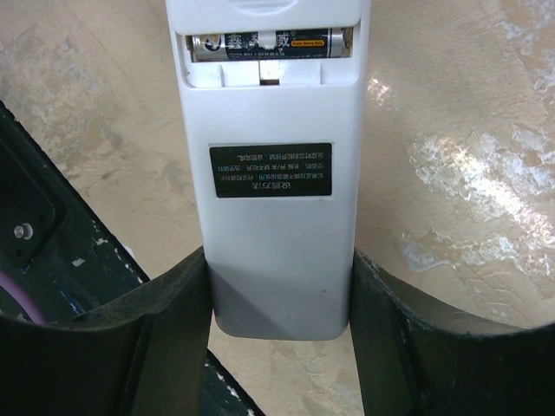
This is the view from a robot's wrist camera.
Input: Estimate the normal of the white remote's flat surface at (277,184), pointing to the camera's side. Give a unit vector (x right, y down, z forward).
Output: (-0.08, 0.40, -0.91)
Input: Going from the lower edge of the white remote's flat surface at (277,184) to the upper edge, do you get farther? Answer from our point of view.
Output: No.
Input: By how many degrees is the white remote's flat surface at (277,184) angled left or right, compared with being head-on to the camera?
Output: Left by 5°.
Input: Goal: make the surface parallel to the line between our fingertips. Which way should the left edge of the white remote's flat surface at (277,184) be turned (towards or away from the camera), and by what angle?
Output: Turn it towards the camera by 3°.
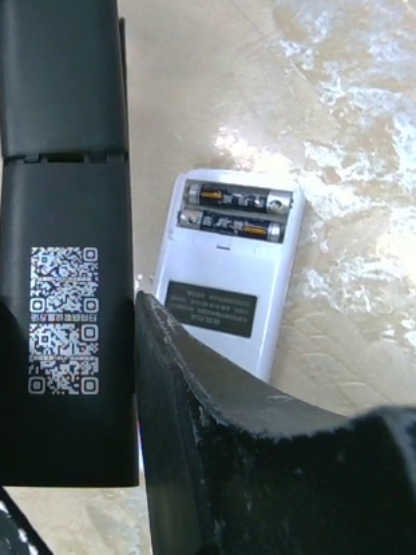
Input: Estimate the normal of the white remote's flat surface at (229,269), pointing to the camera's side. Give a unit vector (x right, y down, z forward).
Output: (-0.21, -0.19, -0.96)
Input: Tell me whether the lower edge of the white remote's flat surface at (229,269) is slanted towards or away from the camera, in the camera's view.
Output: Towards.
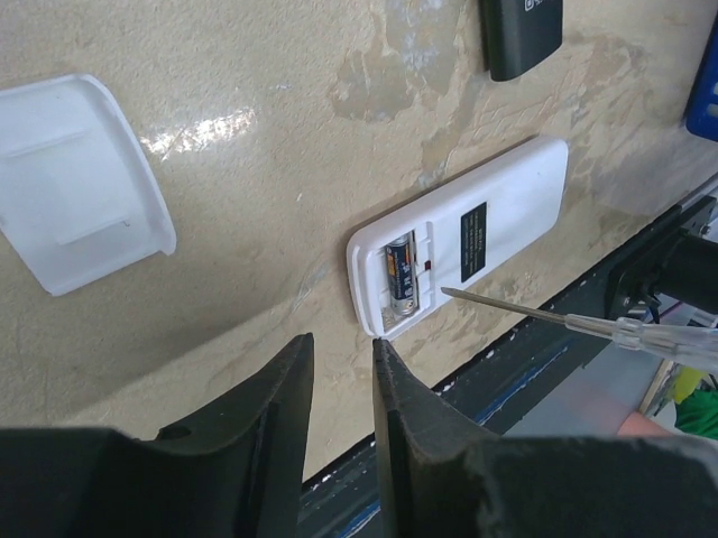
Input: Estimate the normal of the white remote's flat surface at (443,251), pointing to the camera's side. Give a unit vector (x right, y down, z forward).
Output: (0.50, 0.43, -0.75)
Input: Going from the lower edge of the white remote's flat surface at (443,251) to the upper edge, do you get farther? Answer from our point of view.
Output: No.
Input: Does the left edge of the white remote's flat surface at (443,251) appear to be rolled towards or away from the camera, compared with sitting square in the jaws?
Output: Towards.
